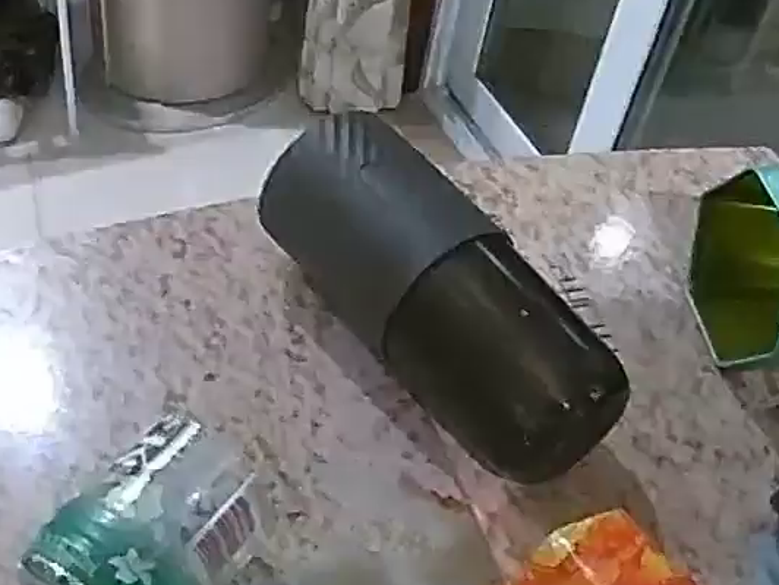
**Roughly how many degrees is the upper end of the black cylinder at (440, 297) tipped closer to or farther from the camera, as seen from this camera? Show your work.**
Ends: upper (295, 140); lower (579, 460)
Axis, lower to upper (right, down, forward): [-0.61, -0.70, 0.37]
Result: 20 degrees farther

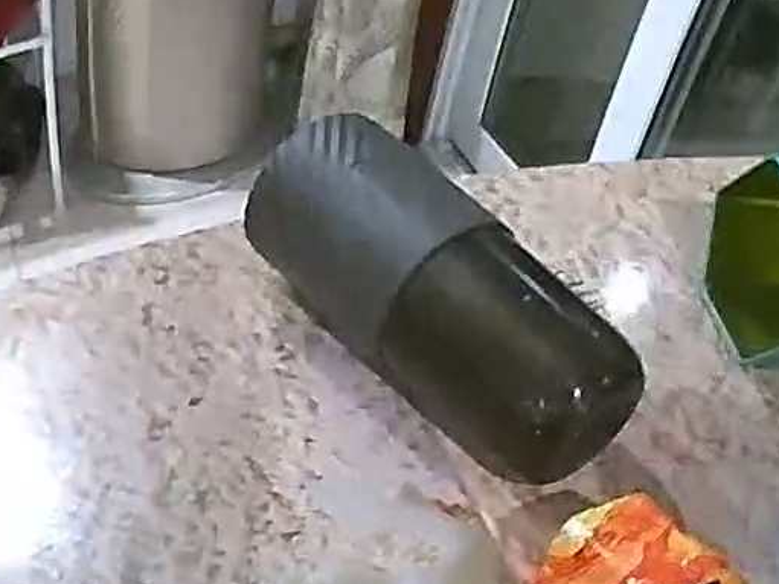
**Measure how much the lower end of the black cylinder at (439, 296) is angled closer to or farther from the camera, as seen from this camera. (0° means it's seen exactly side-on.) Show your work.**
Ends: lower (587, 462); upper (290, 136)
Axis, upper to lower (right, down, forward): [0.60, 0.68, -0.43]
Result: 25 degrees closer

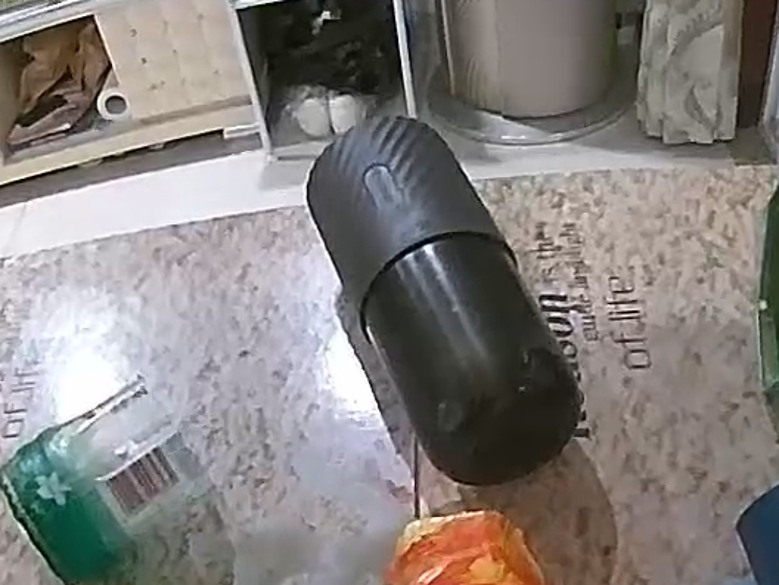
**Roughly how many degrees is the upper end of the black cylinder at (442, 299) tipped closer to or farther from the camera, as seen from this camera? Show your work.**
Ends: upper (358, 127); lower (526, 473)
Axis, lower to upper (right, down, forward): [-0.33, -0.74, 0.59]
Result: 36 degrees farther

